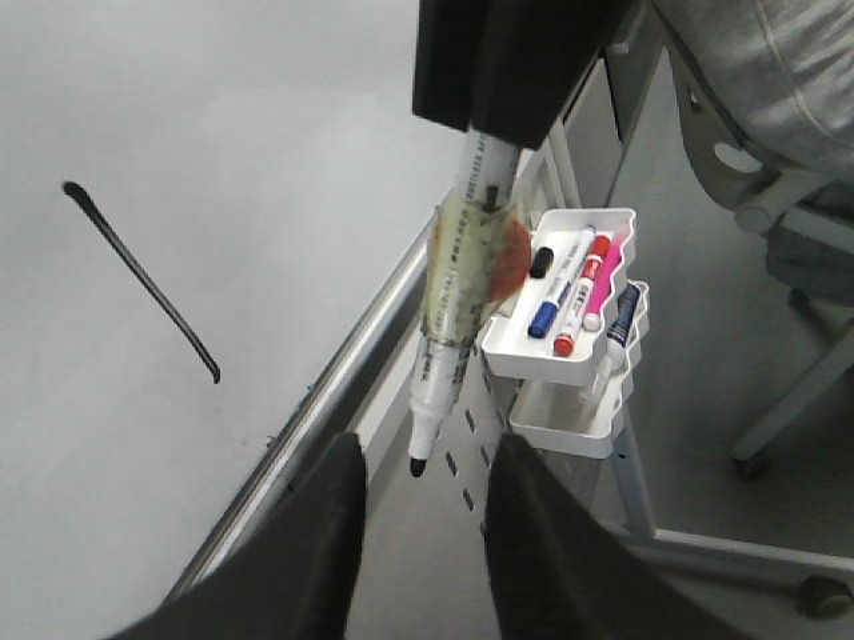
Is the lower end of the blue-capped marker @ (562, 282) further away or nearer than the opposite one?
Nearer
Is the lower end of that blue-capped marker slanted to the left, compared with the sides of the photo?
Yep
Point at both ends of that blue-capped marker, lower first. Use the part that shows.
(534, 337) and (591, 225)
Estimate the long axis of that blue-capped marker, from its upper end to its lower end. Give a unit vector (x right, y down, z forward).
[-0.44, 0.65, -0.62]
